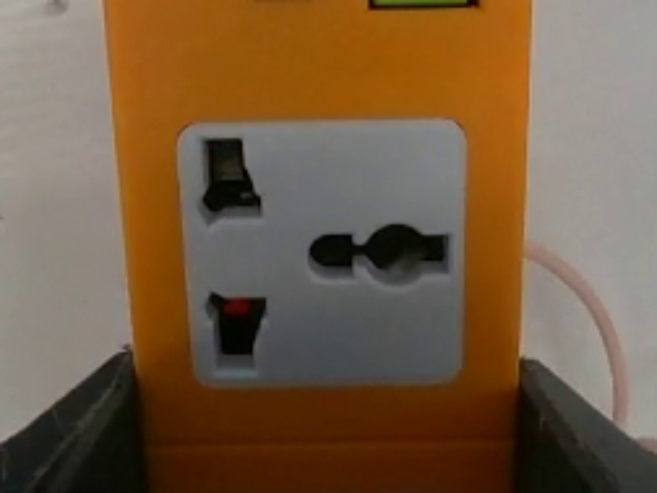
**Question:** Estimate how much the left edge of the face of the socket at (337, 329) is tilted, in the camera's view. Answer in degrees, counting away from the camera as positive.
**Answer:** -1

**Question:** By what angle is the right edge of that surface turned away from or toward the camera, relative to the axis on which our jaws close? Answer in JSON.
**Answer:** {"direction": "away", "degrees": 1}

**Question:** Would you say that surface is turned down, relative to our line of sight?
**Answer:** yes

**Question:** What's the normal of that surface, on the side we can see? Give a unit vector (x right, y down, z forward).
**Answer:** [0.00, 0.29, -0.96]

